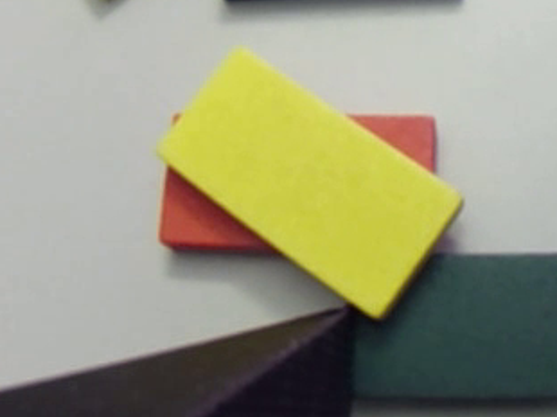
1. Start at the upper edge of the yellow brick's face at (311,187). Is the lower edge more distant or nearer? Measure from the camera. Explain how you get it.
Normal (right, down, forward): x=-0.18, y=-0.23, z=-0.96
Result: nearer
